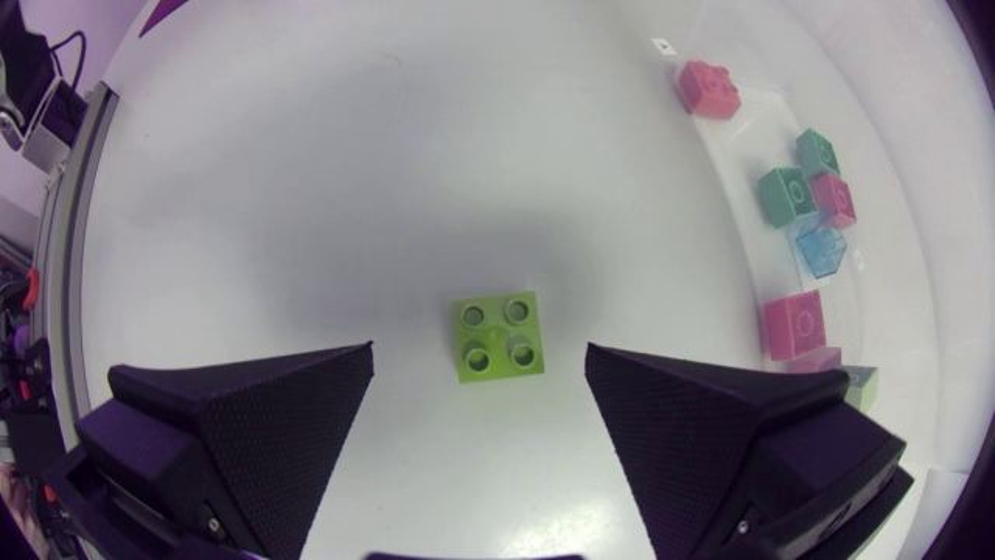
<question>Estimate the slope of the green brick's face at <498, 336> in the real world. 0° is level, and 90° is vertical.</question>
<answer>2 degrees.</answer>
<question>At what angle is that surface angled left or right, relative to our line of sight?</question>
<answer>Right by 1 degree.</answer>
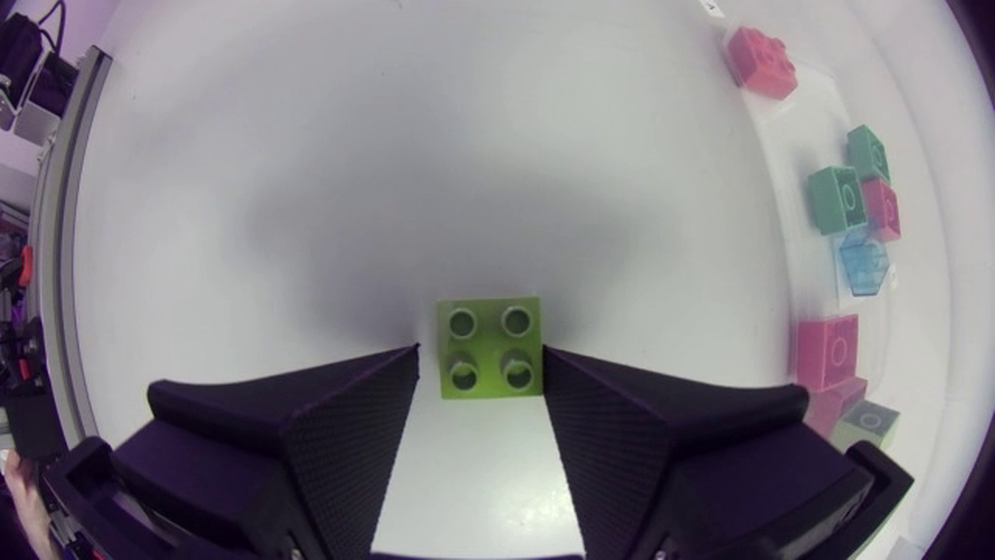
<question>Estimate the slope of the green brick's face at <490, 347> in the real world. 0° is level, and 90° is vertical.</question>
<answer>3 degrees.</answer>
